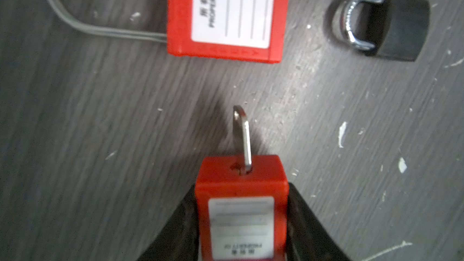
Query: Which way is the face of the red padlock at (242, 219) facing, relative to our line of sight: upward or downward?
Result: down
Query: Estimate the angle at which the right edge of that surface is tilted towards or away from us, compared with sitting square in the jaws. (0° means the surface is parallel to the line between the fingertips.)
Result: away by 2 degrees
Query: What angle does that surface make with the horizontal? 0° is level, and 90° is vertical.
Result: 10 degrees
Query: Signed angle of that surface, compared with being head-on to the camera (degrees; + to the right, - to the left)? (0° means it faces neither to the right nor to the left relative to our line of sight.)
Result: 4
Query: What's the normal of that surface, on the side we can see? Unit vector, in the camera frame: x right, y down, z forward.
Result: [-0.01, 0.34, -0.94]
